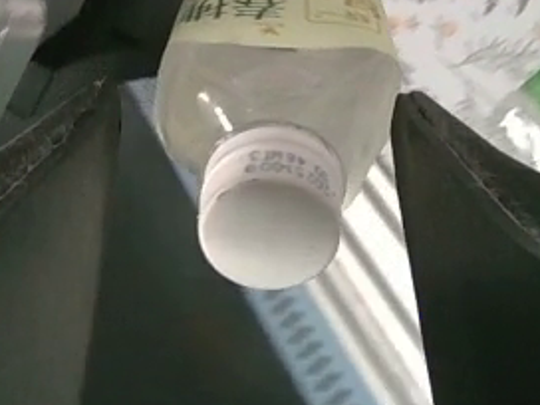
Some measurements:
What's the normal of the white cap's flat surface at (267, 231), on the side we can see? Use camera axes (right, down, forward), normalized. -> (-0.02, 0.54, -0.84)
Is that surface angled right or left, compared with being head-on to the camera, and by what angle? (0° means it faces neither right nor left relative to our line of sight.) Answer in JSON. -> {"direction": "left", "degrees": 1}
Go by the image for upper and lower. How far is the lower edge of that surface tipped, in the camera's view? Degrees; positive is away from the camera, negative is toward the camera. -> 35
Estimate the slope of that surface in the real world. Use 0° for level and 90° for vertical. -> 47 degrees
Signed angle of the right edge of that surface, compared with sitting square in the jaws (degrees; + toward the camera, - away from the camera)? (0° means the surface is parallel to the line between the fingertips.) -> 1
